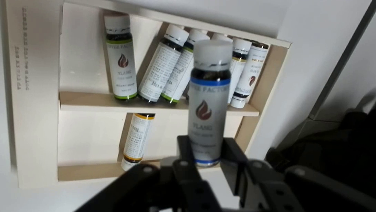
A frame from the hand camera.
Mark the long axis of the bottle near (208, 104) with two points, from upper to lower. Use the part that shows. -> (214, 38) and (202, 167)
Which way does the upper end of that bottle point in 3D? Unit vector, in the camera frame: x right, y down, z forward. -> x=0.05, y=-0.95, z=-0.30
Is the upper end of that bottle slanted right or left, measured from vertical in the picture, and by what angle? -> 5 deg right
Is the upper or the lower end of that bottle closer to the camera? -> Upper
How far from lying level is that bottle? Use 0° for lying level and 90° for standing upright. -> 8 deg
